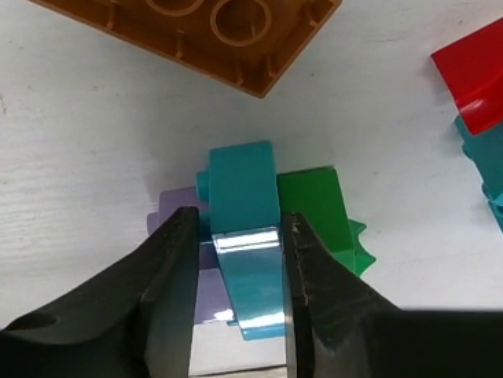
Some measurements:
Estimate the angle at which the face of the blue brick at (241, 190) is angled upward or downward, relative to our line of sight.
Up by 39 deg.
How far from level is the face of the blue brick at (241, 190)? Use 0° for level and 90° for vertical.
90 deg.
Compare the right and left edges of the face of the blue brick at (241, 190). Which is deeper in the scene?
Left.
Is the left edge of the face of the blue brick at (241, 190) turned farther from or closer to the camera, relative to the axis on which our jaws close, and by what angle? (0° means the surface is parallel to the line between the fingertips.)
Farther by 6 deg.
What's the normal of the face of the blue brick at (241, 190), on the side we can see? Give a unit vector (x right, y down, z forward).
x=-0.12, y=-0.62, z=-0.78
